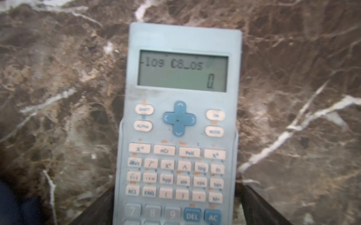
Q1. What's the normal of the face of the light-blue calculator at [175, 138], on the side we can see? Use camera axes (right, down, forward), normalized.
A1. x=0.02, y=-0.04, z=-1.00

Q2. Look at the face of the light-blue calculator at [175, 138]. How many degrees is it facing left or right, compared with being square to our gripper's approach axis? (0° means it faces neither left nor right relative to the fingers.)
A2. 0°

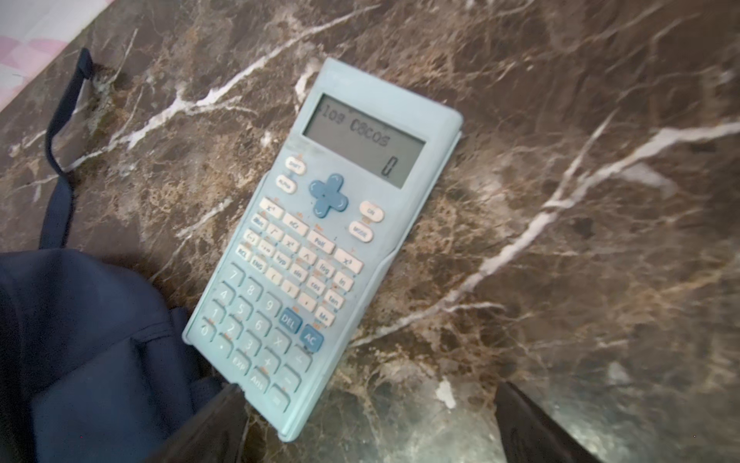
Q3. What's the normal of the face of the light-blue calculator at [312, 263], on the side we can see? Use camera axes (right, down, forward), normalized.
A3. x=-0.25, y=-0.12, z=-0.96

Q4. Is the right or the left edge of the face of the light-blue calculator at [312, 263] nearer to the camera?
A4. The right edge

